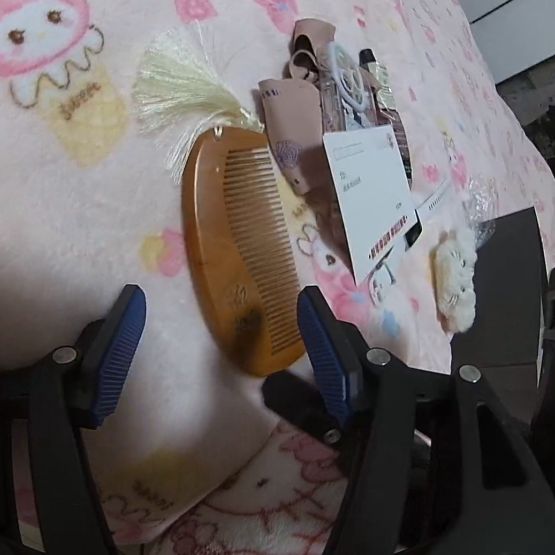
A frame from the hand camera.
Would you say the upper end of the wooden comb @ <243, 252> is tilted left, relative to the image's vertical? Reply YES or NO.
YES
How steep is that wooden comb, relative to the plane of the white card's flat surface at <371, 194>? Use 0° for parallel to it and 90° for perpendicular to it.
3 degrees
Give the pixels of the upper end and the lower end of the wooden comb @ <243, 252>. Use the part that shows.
<222, 127> and <261, 376>
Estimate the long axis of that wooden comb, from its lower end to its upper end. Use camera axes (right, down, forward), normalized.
(-0.16, -0.98, -0.07)
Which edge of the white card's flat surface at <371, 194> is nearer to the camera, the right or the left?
The left edge
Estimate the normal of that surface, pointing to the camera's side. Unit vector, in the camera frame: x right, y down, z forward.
(0.76, -0.02, -0.65)
